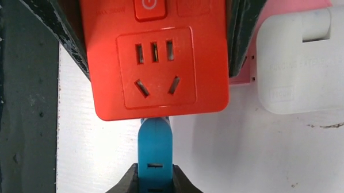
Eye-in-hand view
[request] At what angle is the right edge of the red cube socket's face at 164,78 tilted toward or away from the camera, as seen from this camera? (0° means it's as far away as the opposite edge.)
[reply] 2 degrees toward
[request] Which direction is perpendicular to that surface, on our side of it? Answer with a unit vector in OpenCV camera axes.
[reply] (-0.01, 0.09, -1.00)
